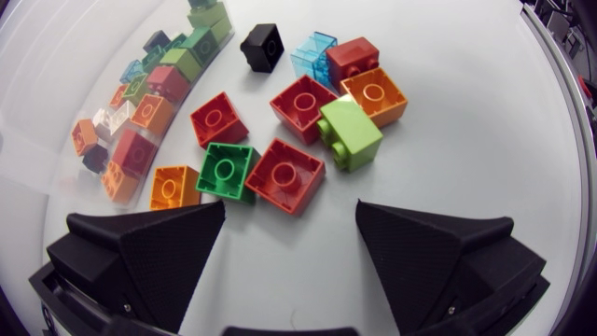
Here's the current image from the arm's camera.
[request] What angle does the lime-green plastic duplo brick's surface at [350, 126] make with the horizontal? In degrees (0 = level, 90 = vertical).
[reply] 1 degree
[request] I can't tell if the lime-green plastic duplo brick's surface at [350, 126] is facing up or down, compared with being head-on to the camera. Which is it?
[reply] up
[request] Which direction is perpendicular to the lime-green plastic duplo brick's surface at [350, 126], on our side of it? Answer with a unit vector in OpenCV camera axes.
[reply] [-0.17, -0.31, -0.93]
